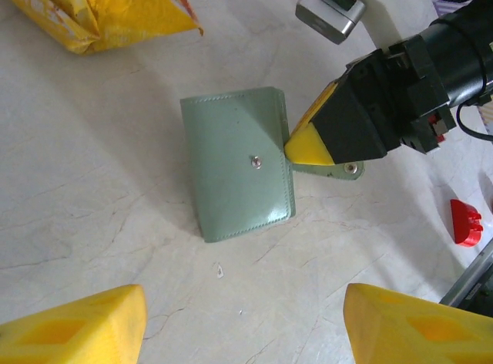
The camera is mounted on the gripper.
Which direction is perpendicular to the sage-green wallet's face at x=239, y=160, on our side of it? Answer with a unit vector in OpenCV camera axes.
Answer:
[0.43, 0.15, -0.89]
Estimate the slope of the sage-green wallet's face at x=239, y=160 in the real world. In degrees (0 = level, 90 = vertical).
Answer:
23 degrees
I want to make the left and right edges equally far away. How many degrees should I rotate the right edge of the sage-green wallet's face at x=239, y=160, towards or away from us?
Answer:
Turn it towards us by 24 degrees
